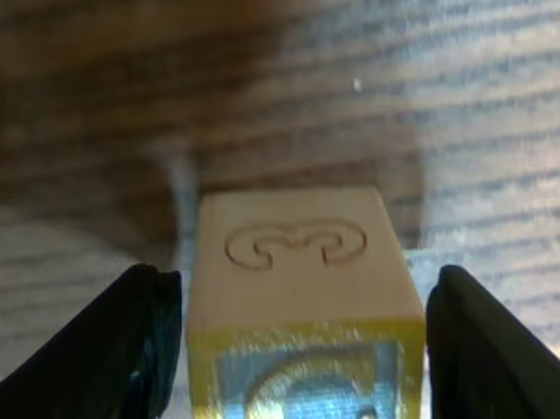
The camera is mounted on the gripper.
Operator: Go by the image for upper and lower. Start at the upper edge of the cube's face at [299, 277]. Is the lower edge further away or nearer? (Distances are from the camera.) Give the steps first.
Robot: Normal (right, down, forward): x=0.00, y=-0.80, z=-0.60
Result: nearer
